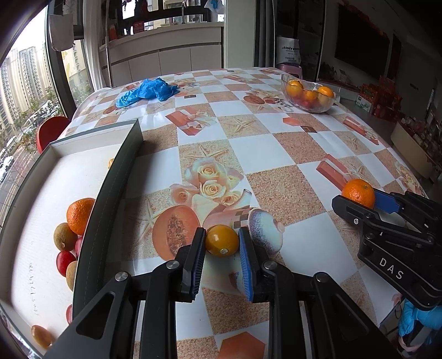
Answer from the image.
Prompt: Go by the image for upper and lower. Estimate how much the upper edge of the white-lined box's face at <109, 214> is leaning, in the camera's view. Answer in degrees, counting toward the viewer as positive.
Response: 2

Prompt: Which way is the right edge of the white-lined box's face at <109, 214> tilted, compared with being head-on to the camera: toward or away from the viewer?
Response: Away.

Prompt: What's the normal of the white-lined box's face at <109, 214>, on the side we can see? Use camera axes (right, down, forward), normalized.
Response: x=0.99, y=-0.01, z=0.11

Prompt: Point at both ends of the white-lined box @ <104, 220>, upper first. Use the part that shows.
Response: <142, 122> and <92, 323>

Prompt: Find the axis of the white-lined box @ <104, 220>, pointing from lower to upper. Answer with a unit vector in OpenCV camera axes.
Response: x=-0.08, y=-0.76, z=0.65

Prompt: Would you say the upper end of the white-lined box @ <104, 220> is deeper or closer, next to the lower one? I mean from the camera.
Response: Deeper.

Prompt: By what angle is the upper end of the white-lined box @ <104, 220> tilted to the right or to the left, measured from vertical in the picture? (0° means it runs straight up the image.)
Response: 14° right.

